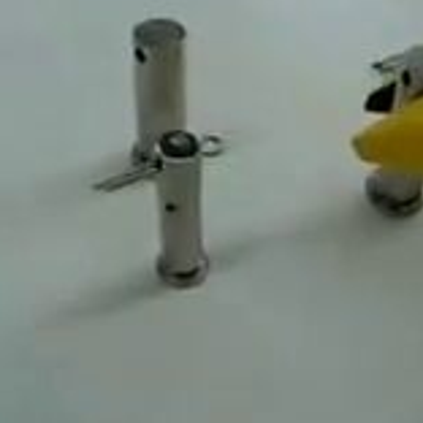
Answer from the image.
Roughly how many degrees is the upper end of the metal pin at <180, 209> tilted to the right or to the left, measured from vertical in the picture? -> Left by 2°.
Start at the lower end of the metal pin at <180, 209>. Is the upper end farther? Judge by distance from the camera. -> Nope.
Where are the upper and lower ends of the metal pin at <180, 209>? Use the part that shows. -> <178, 131> and <182, 286>
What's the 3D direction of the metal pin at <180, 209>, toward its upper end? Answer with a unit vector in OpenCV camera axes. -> (0.02, -0.64, -0.77)
